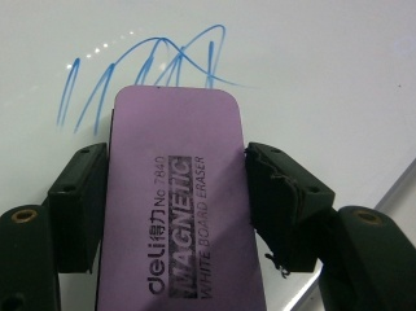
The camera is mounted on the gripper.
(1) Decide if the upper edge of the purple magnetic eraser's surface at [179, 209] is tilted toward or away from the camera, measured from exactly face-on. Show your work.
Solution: Normal (right, down, forward): x=0.23, y=-0.44, z=-0.87
Result: Away.
